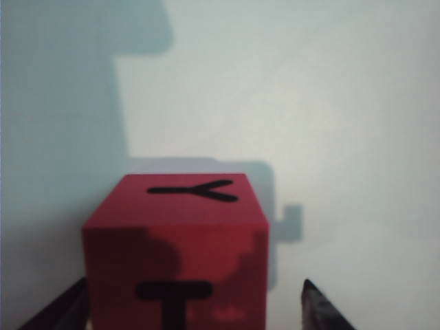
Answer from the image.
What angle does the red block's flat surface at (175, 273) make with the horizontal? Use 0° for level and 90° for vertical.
1°
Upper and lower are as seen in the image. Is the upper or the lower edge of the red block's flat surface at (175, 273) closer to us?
Upper
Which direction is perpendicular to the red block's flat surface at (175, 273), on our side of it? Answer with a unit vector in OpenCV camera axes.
[0.07, 0.23, -0.97]
